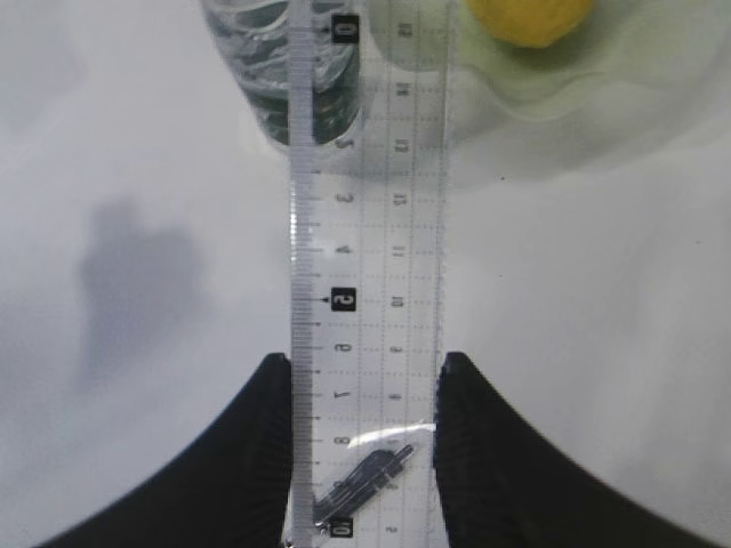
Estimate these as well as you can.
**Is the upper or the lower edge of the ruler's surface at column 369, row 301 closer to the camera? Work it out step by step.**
Normal (right, down, forward): (0.10, 0.19, -0.98)
Result: Upper.

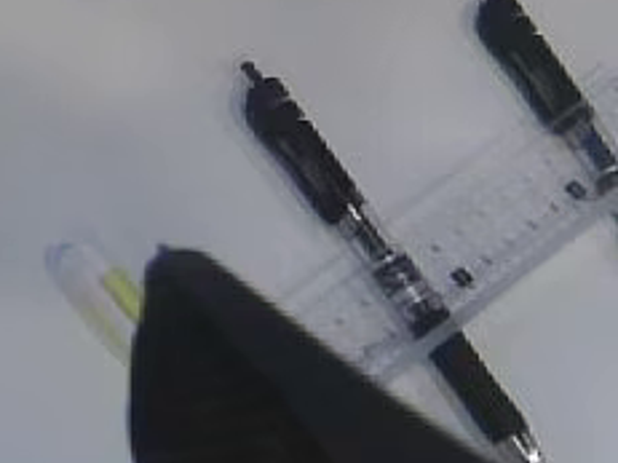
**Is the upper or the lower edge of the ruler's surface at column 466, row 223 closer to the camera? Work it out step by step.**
Normal (right, down, forward): (0.18, -0.47, -0.87)
Result: Lower.

